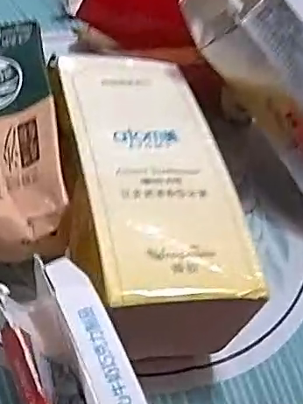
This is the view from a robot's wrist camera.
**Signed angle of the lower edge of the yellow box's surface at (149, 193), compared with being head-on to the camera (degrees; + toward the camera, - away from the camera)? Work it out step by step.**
Normal (right, down, forward): (0.19, -0.59, -0.79)
Result: 38

